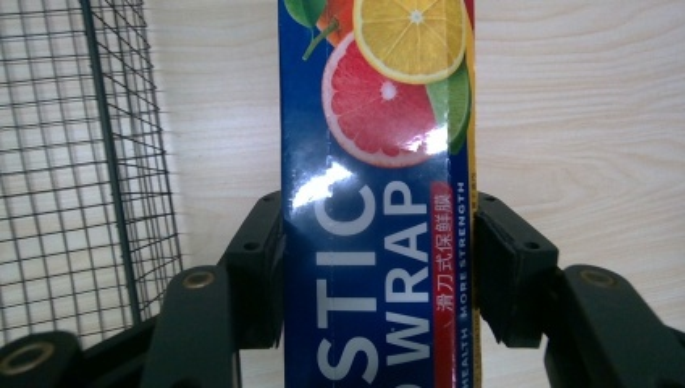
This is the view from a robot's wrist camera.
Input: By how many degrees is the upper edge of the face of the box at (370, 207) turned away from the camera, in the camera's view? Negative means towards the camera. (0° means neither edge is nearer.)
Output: 0
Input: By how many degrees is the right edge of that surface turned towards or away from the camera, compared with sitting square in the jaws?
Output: towards the camera by 4 degrees
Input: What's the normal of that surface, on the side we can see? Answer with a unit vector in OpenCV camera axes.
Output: (-0.06, -0.05, -1.00)
